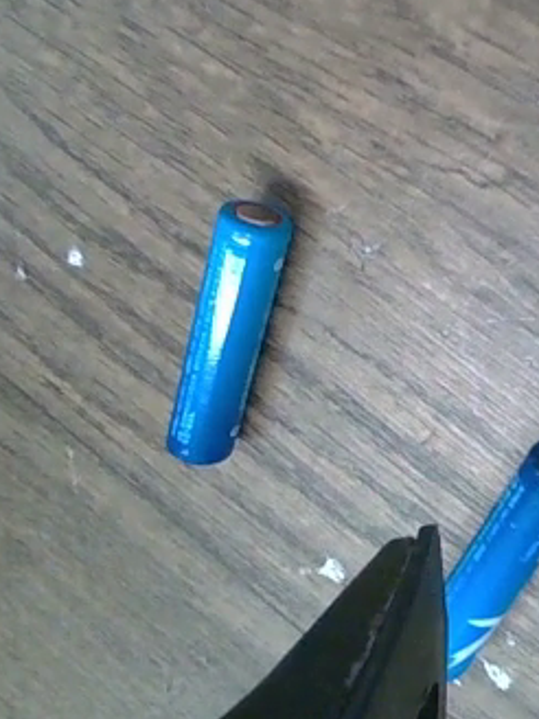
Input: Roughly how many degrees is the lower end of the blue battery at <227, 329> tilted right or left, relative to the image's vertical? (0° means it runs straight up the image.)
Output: 14 degrees left
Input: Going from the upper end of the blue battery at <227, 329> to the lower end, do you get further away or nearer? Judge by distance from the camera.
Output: further away
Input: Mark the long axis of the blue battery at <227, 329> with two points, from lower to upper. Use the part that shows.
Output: <193, 463> and <261, 200>
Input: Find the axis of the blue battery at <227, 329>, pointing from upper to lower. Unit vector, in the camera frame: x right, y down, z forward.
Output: [-0.21, 0.82, 0.53]
